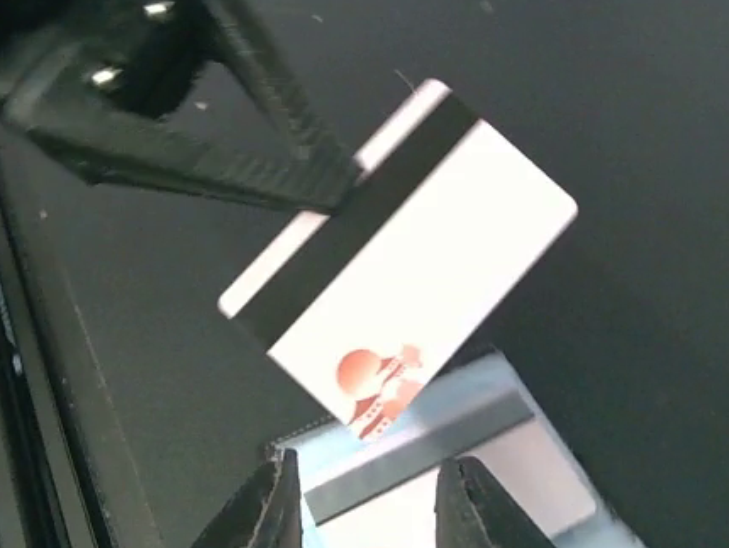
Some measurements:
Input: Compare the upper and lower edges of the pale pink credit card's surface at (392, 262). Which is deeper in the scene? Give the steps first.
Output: Normal (right, down, forward): x=0.05, y=-0.14, z=-0.99
Result: The upper edge
